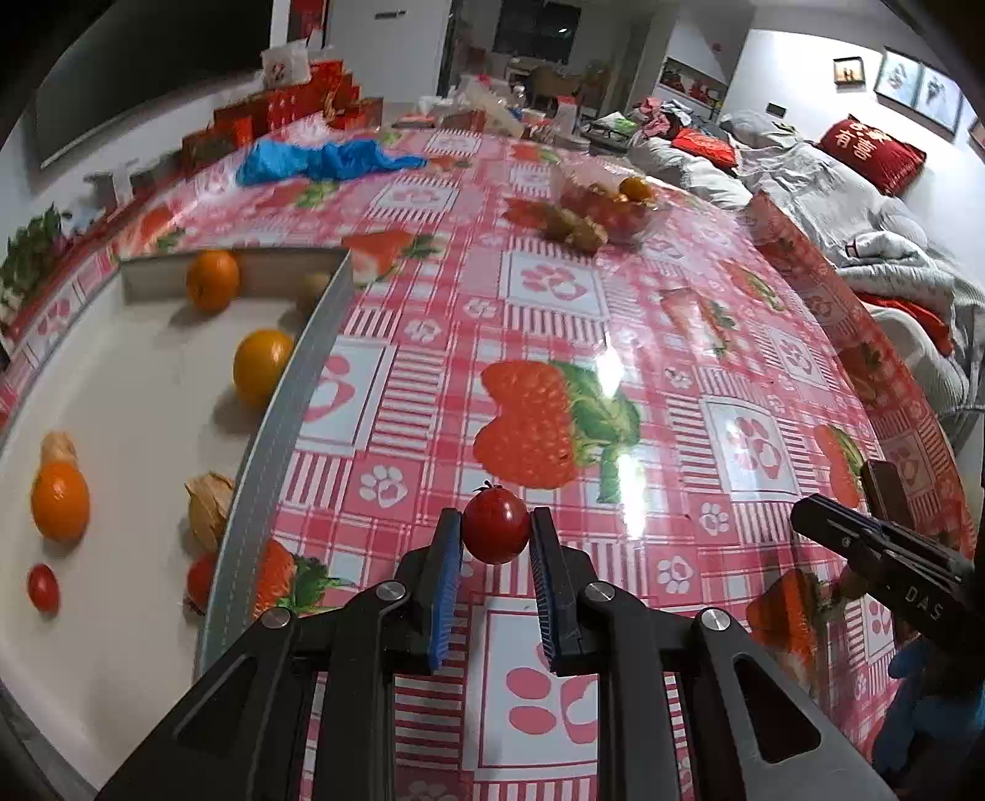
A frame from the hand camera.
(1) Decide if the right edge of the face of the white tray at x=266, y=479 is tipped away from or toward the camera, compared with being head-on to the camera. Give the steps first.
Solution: Normal (right, down, forward): (0.98, 0.15, 0.15)
Result: away from the camera
